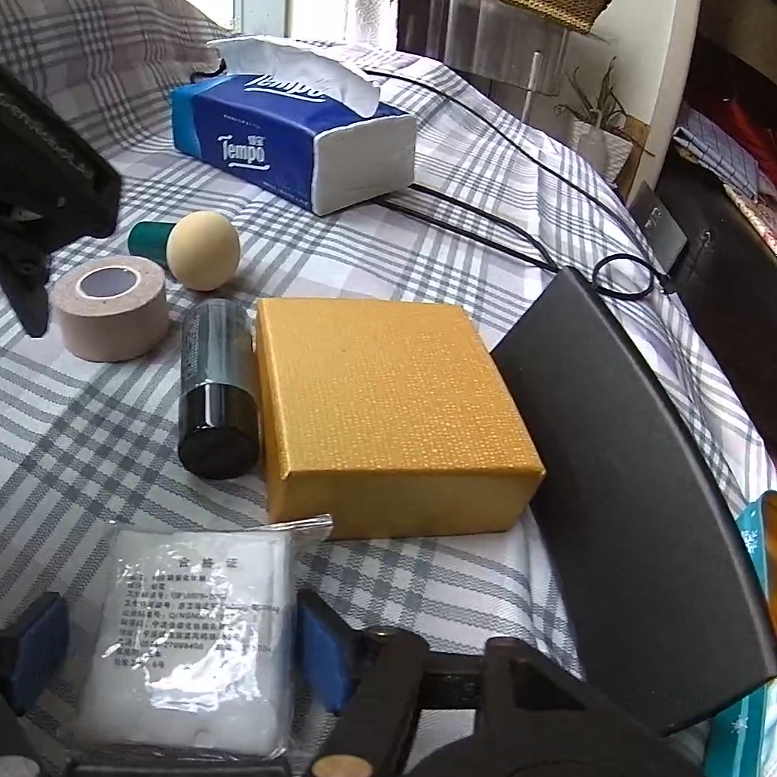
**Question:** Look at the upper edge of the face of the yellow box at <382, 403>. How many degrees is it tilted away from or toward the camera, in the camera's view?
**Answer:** Away from the camera by 46 degrees

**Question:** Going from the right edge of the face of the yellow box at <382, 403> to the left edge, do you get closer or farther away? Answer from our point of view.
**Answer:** Closer

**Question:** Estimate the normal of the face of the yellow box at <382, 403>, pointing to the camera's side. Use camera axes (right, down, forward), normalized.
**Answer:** x=0.21, y=-0.72, z=-0.66

